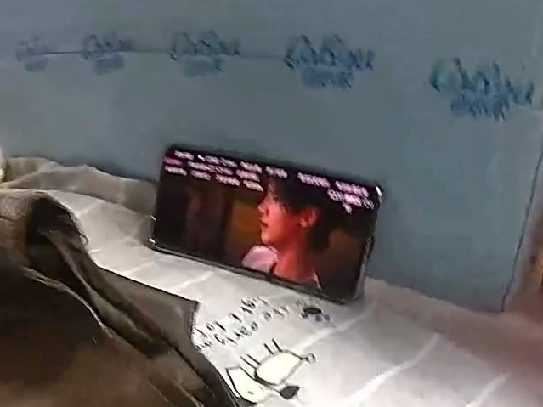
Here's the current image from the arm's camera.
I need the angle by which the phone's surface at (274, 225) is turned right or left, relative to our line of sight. Left by 27 deg.
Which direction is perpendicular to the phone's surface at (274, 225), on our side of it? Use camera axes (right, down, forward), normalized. [-0.46, 0.06, -0.89]
